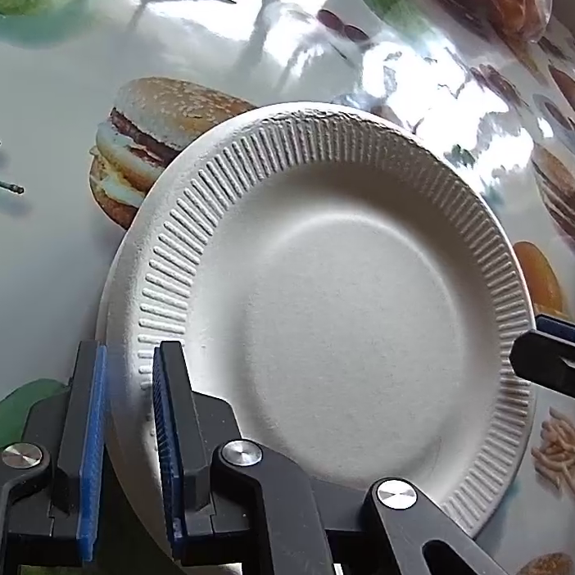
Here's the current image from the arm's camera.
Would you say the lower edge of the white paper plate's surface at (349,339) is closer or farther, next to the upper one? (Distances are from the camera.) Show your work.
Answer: Normal (right, down, forward): [0.48, -0.26, -0.84]
Result: closer
